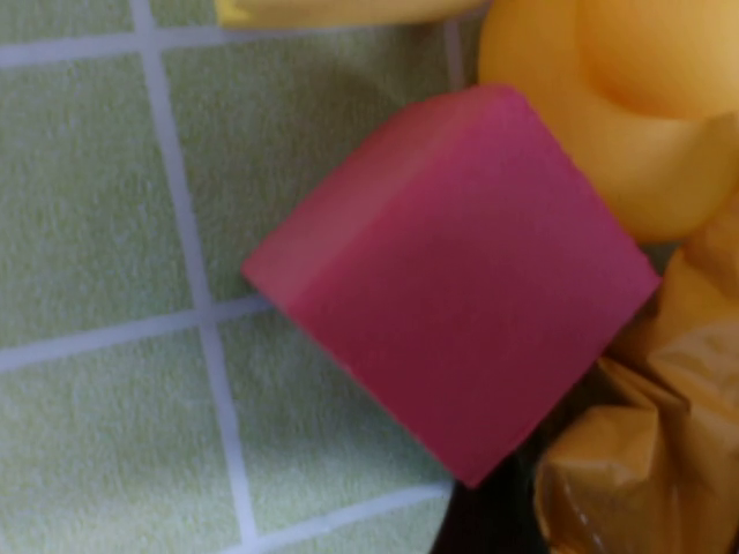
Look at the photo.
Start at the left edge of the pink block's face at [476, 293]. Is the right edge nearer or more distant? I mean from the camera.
more distant
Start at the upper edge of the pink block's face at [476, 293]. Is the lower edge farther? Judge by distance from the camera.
yes
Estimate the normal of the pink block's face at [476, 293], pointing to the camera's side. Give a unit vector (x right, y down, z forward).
x=0.31, y=0.11, z=-0.94
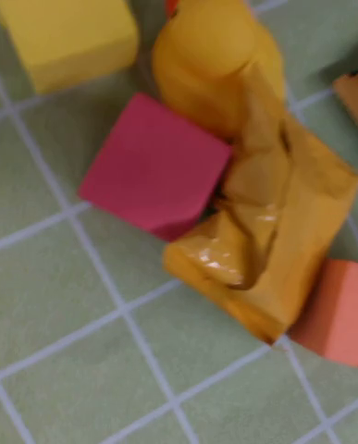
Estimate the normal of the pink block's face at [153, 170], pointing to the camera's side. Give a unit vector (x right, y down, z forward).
x=0.10, y=0.00, z=-1.00
